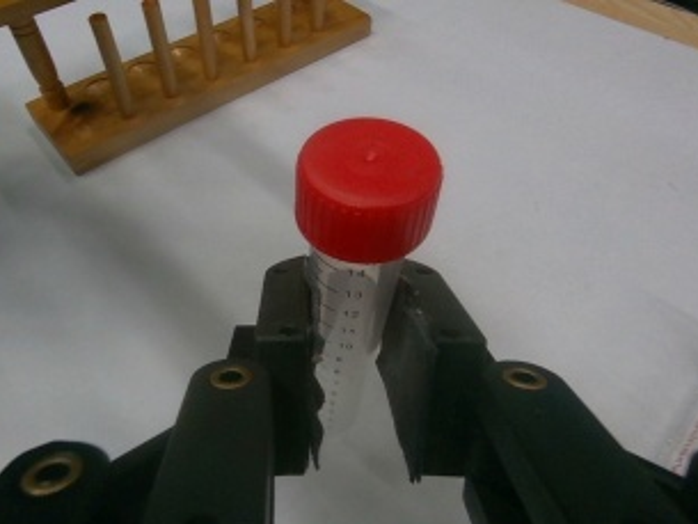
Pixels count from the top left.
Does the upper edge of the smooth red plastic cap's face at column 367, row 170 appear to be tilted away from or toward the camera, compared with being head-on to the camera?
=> away
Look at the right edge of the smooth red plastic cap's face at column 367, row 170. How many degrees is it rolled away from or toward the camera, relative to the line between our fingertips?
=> 2° toward
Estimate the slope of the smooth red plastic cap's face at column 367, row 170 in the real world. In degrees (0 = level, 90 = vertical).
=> 2°
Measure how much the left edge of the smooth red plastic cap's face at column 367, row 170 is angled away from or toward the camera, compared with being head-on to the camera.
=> 6° toward
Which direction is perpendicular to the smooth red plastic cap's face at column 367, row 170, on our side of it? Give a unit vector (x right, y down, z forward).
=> [0.05, -0.59, -0.80]
